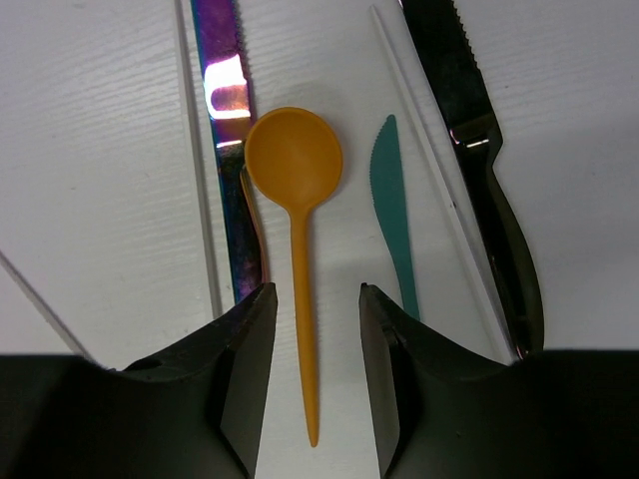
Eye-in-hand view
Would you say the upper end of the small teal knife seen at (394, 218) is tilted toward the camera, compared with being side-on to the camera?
yes
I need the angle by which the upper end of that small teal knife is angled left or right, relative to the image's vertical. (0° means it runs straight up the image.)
left by 10°
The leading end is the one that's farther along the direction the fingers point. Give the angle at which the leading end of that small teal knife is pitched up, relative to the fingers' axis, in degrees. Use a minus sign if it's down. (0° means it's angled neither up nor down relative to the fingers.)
56
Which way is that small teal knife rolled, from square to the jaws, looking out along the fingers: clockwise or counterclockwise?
counterclockwise
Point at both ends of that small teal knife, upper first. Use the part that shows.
(376, 117) and (411, 318)
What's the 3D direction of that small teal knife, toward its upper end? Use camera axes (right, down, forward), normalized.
x=-0.21, y=-0.95, z=-0.25
